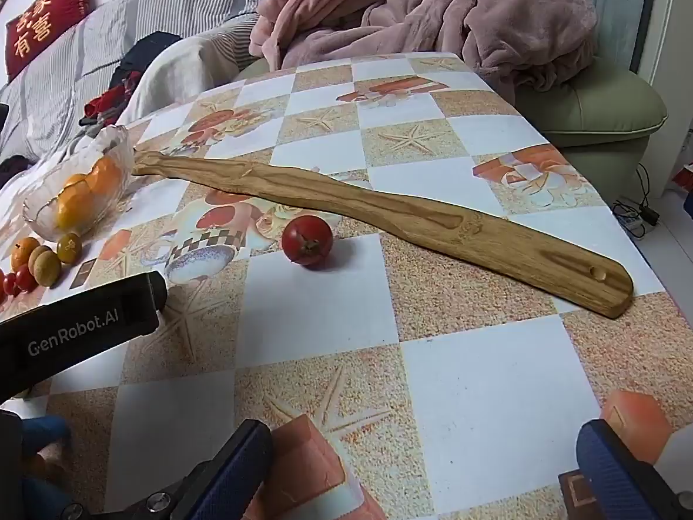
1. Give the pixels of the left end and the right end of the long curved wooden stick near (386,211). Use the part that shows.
(134,161) and (633,296)
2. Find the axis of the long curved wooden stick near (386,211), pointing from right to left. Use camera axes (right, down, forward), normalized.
x=-0.82, y=-0.29, z=0.50
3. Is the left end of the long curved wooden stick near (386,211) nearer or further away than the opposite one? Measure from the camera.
Further away.
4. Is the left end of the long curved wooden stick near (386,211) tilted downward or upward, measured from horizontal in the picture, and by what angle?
Upward by 15°.
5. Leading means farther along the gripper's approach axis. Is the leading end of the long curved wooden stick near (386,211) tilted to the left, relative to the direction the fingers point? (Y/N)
Y
